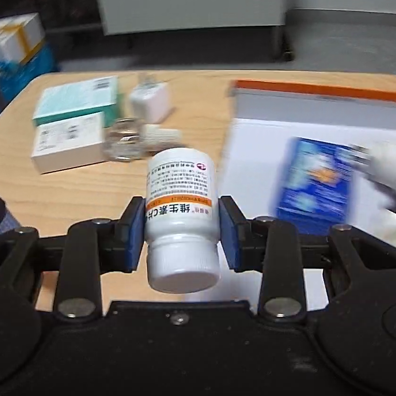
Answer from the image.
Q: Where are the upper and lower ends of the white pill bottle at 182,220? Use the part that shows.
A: 179,147 and 185,293
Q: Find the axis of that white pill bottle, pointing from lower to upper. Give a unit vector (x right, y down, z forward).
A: x=-0.06, y=-0.92, z=0.40
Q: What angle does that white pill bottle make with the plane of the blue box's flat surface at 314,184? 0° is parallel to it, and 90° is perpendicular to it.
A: 17 deg
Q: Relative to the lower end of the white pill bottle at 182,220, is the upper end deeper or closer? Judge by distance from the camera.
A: Deeper
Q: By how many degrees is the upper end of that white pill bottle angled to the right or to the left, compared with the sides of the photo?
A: To the left by 2 deg
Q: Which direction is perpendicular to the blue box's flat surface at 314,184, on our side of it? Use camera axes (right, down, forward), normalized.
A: x=-0.08, y=-0.64, z=-0.76
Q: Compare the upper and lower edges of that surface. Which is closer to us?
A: The lower edge
